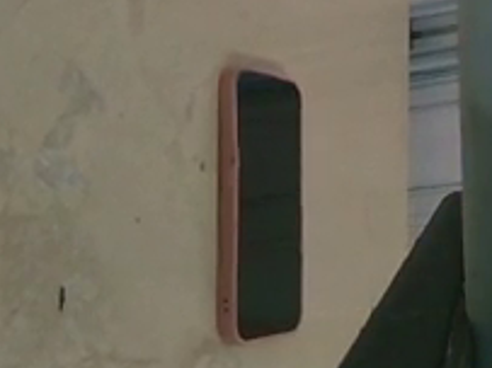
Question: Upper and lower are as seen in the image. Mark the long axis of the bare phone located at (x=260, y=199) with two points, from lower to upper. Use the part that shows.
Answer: (x=261, y=340) and (x=259, y=67)

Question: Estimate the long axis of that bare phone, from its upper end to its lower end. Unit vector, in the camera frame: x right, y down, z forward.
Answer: (0.04, 1.00, -0.07)

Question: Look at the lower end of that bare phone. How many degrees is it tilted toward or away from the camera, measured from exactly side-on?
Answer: toward by 3 degrees

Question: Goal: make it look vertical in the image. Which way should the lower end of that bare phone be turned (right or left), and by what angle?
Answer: 0 degrees

